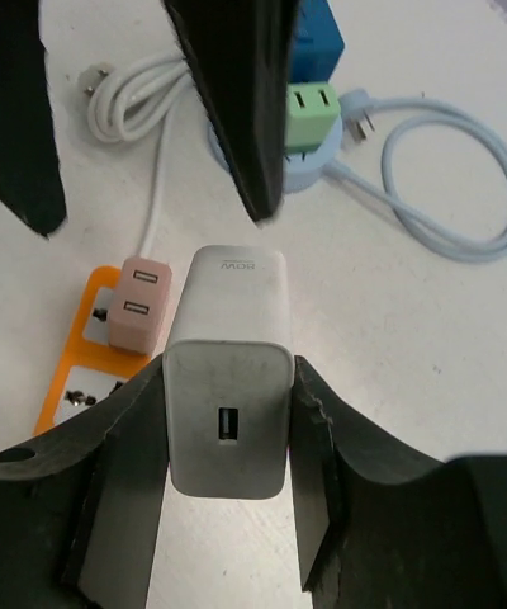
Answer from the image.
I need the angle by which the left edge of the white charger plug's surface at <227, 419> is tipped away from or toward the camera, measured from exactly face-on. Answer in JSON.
{"direction": "away", "degrees": 3}

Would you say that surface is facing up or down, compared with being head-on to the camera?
Down

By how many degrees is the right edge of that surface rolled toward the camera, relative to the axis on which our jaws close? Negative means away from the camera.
0

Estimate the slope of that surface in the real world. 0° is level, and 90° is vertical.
46 degrees

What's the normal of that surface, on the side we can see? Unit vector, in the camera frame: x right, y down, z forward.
(0.00, 0.41, -0.91)

